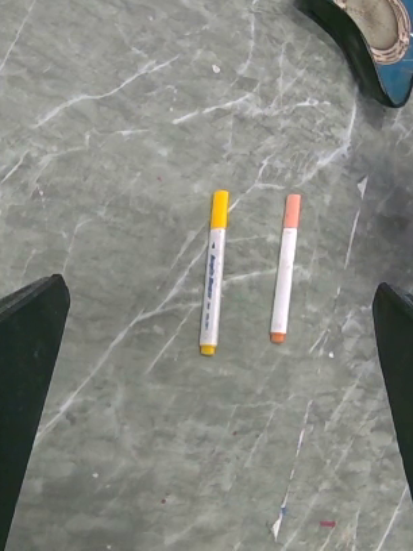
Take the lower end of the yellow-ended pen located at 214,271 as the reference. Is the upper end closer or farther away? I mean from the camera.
Farther away

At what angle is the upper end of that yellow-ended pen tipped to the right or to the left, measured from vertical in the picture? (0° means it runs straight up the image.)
Right by 5°

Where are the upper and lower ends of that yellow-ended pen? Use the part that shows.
221,190 and 207,354

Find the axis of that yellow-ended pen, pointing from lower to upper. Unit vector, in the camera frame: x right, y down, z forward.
x=0.08, y=-0.98, z=0.15

